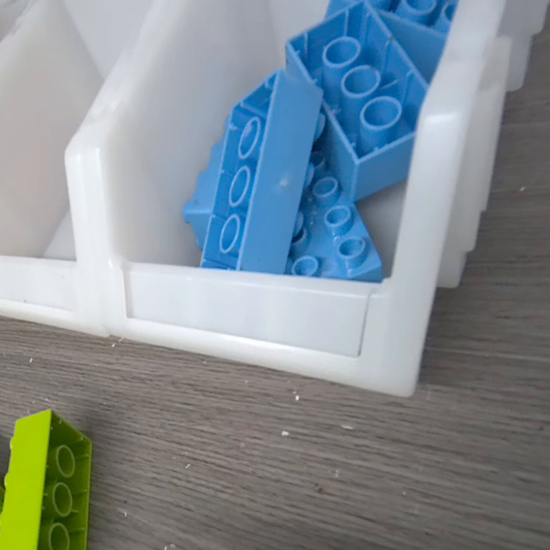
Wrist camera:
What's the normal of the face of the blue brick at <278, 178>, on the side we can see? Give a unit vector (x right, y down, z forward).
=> x=0.56, y=-0.10, z=-0.82
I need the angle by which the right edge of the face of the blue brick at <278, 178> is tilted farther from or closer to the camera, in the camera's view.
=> 35° farther
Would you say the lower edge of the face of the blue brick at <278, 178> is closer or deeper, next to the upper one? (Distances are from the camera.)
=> closer
